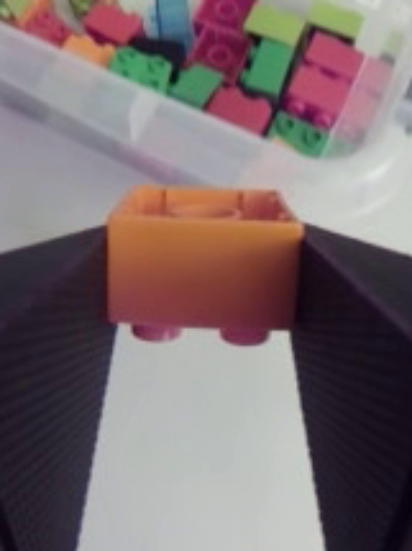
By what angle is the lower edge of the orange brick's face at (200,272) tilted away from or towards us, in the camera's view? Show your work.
Normal (right, down, forward): (-0.03, 0.33, -0.94)
Result: away by 19 degrees
